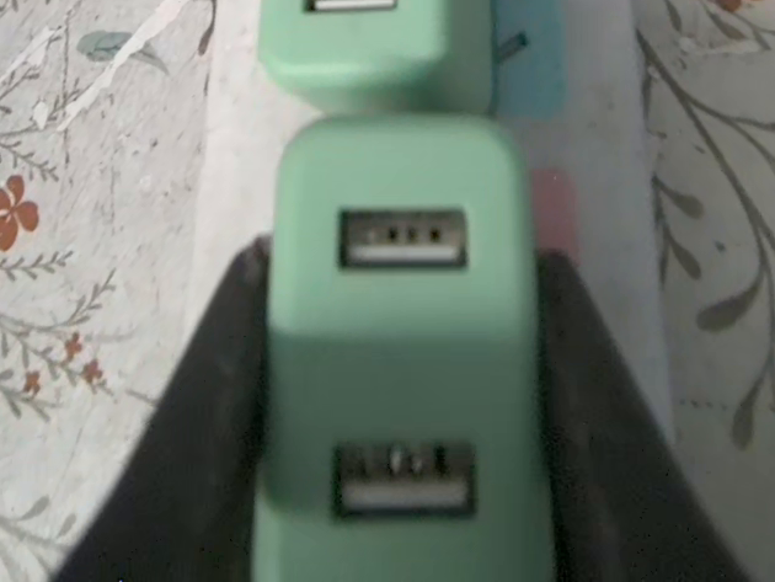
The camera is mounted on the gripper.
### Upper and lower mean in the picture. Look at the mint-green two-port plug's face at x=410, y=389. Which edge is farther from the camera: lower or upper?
the lower edge

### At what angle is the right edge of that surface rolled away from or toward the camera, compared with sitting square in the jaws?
2 degrees toward the camera

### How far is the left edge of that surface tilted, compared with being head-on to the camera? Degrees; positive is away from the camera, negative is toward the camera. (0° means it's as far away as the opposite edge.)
2

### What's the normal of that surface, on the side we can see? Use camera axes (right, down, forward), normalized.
[-0.05, 0.10, -0.99]

